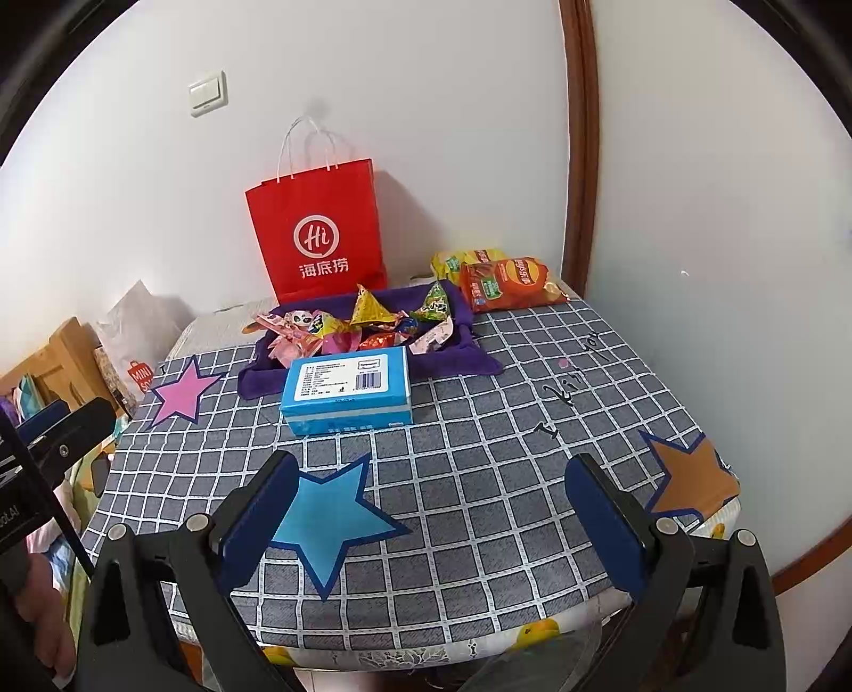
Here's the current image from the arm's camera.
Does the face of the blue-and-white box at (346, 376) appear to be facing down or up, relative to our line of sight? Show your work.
Normal (right, down, forward): (-0.06, -0.75, -0.65)
Result: Up

